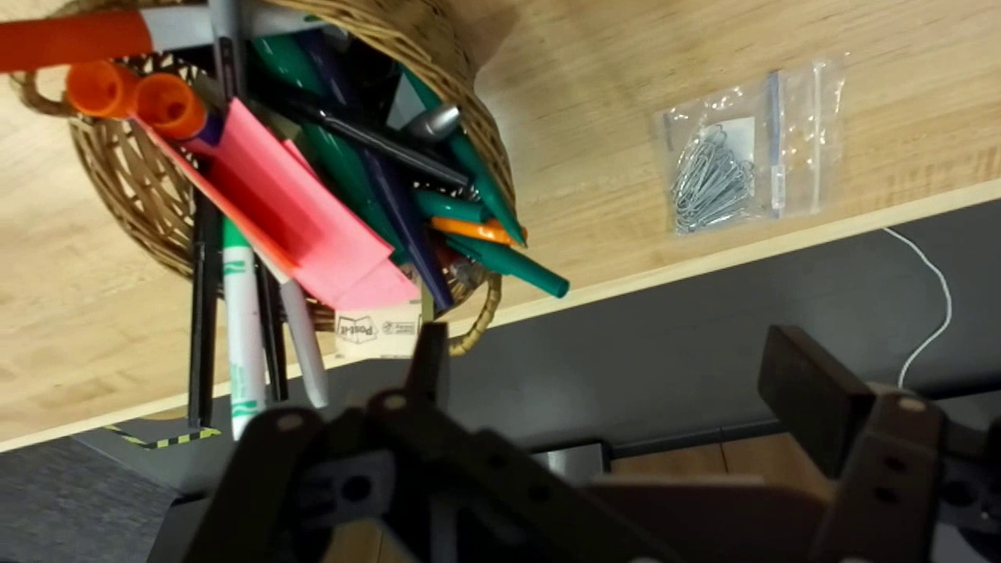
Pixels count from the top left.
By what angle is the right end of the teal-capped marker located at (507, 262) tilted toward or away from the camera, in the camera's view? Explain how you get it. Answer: Ends: right (568, 288); left (446, 236)
Axis, left to right (right, down, forward): [0.76, 0.35, -0.55]
Result: Toward by 34 degrees
